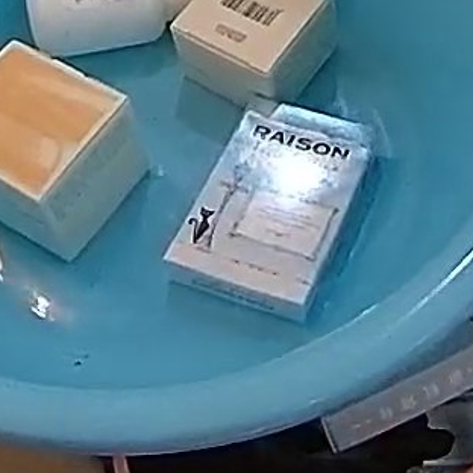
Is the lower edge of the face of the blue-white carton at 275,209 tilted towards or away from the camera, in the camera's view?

Towards the camera.

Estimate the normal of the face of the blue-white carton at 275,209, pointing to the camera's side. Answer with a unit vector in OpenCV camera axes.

x=-0.08, y=-0.41, z=-0.91

